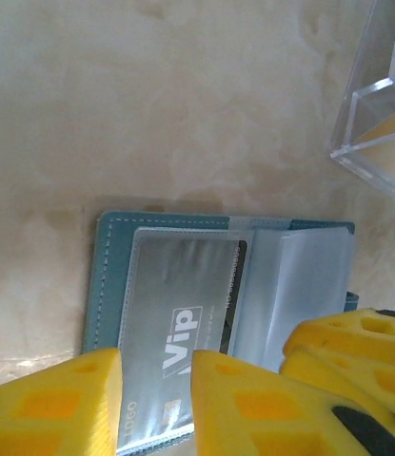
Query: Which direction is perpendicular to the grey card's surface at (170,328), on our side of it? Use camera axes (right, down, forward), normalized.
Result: (0.62, 0.21, -0.76)
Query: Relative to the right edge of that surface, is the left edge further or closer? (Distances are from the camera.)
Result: Closer
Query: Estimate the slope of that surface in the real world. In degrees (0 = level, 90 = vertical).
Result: 2°
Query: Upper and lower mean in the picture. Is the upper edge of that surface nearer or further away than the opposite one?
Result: Nearer
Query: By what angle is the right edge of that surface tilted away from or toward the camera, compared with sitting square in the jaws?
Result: 32° away from the camera
